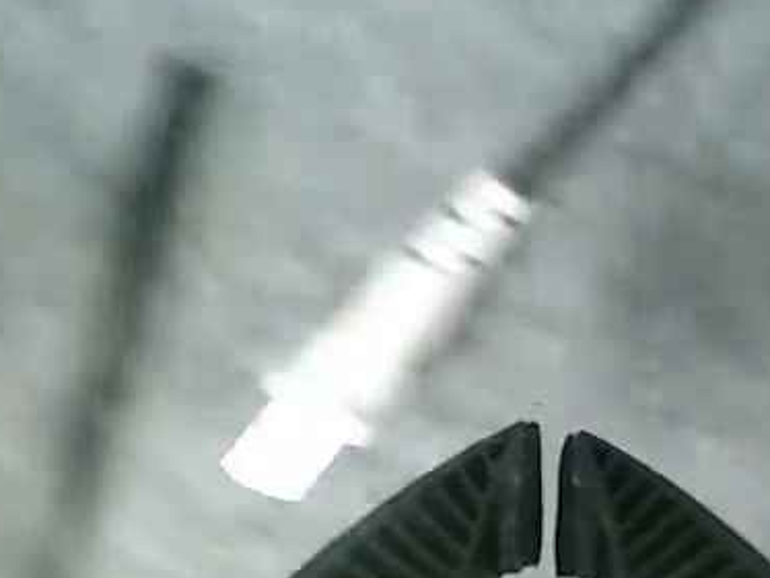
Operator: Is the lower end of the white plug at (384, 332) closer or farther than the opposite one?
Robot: farther
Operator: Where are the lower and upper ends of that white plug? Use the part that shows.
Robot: (247, 489) and (510, 187)
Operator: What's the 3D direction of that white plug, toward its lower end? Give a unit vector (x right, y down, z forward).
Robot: x=-0.60, y=0.72, z=0.35
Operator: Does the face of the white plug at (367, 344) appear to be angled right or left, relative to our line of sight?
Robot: left
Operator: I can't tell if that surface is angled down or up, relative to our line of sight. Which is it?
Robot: down
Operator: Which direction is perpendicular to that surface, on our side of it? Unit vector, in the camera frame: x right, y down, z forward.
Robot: x=-0.19, y=0.31, z=-0.93
